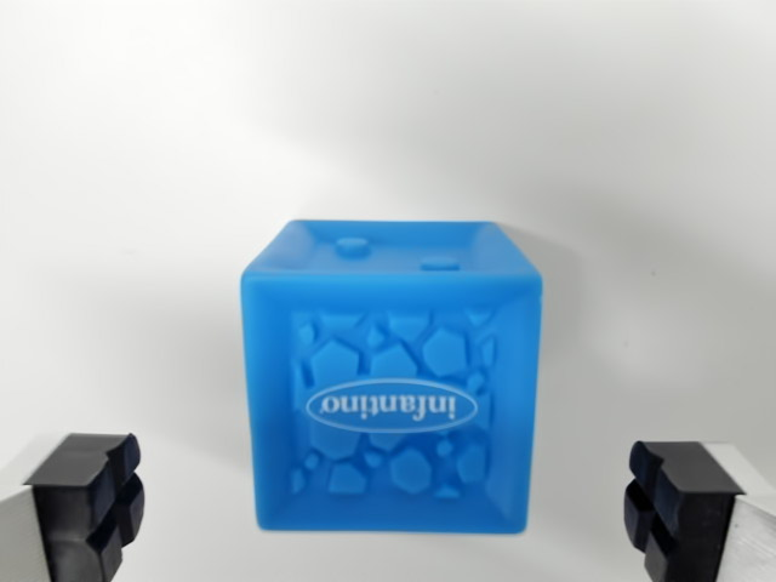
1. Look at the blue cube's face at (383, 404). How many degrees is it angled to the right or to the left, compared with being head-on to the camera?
0°
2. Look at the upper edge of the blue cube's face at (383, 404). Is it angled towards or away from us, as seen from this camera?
Towards
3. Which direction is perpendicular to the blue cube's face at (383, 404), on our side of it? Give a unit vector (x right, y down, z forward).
[0.00, 0.22, -0.98]
